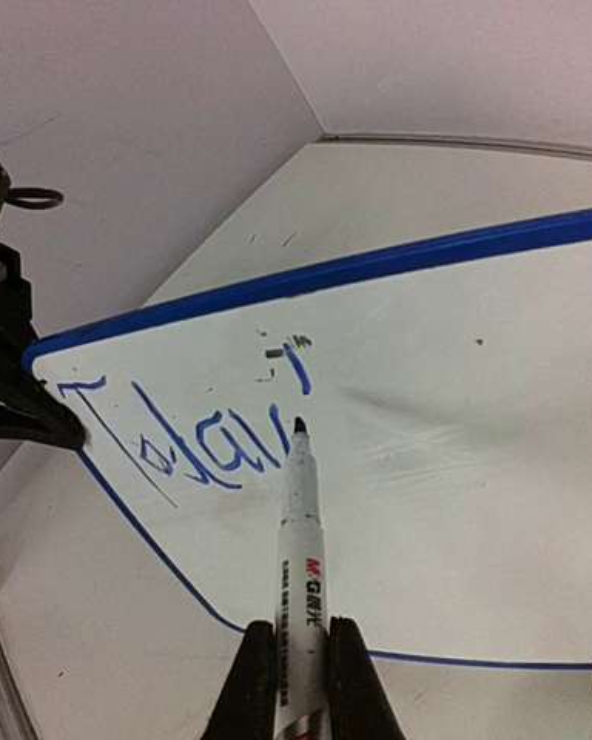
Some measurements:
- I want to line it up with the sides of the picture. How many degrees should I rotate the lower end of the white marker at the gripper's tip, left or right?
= turn it 1 degree left
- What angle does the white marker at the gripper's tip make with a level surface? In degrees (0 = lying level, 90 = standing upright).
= 14 degrees
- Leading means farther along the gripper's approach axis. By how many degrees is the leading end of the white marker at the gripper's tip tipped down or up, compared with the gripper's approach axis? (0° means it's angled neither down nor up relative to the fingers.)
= 5 degrees up
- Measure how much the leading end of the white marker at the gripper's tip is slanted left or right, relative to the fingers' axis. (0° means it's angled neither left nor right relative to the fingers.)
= 0 degrees
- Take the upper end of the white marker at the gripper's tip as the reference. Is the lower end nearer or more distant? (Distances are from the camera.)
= nearer
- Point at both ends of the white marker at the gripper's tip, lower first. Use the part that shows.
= column 303, row 739 and column 299, row 418
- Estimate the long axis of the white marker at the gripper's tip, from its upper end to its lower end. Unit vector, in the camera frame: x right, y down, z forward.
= x=0.00, y=0.52, z=-0.85
